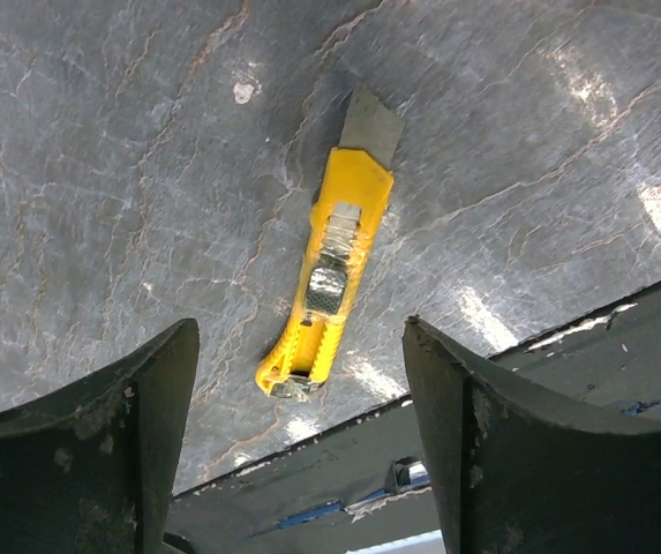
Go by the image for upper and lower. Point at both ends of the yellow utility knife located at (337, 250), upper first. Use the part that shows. (382, 90) and (294, 402)
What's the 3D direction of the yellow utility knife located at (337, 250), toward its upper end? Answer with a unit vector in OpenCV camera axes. [0.22, -0.77, -0.59]
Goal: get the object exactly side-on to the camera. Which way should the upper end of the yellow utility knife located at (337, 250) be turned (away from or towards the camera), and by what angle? turn it 38 degrees away from the camera
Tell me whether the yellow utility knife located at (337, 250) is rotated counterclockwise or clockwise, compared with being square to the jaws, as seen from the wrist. clockwise
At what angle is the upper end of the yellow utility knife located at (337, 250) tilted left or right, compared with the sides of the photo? 16 degrees right
